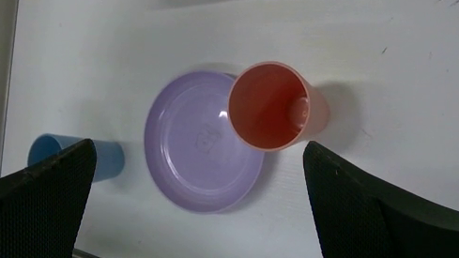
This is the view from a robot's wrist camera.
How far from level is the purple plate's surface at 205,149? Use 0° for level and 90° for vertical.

0 degrees

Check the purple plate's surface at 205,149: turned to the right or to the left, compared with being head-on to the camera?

To the left

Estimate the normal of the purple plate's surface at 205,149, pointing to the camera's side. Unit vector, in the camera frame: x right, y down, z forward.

[-0.47, -0.01, -0.88]

